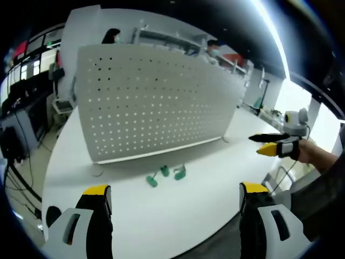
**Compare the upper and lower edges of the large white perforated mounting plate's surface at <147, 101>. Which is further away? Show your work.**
Normal (right, down, forward): (0.48, 0.52, -0.71)
Result: Lower.

